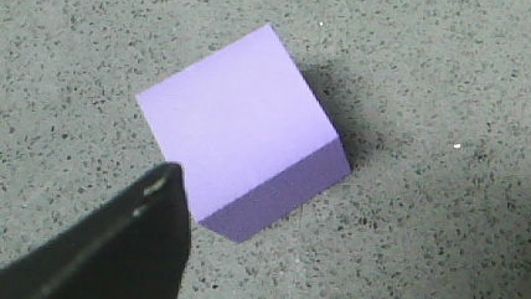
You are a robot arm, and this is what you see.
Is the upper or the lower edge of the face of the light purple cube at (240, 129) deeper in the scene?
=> the upper edge
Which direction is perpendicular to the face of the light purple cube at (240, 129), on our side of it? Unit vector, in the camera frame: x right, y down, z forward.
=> [-0.20, -0.25, -0.95]
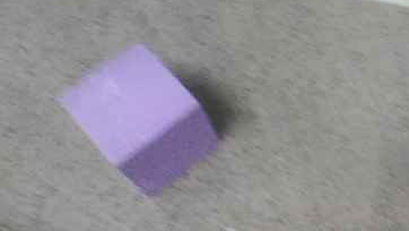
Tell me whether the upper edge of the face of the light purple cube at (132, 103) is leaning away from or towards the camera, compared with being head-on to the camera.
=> away from the camera
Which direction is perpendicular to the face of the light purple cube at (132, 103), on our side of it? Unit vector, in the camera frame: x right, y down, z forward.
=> [-0.22, -0.43, -0.88]
